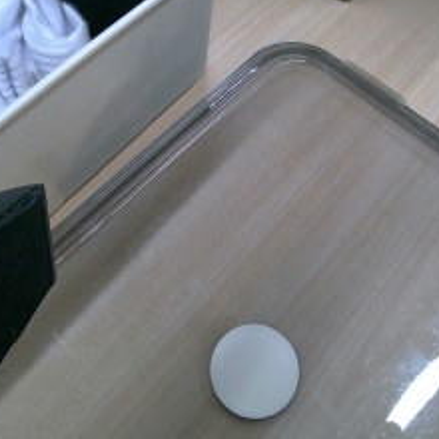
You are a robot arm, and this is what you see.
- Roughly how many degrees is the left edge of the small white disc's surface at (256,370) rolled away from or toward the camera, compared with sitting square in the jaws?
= toward by 2°
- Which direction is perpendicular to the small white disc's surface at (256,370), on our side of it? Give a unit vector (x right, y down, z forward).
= x=0.00, y=-0.34, z=-0.94
